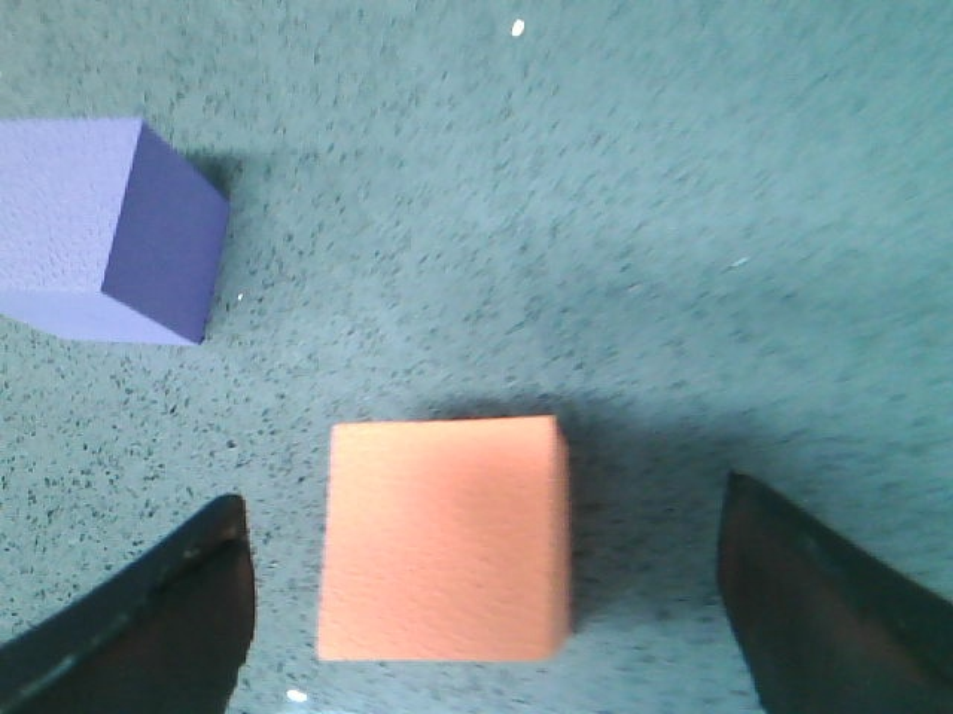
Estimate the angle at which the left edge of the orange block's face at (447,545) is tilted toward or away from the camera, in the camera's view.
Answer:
12° away
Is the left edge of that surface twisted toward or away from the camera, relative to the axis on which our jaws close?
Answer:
Away
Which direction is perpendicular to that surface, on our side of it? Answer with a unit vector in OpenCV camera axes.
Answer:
x=-0.18, y=-0.25, z=-0.95
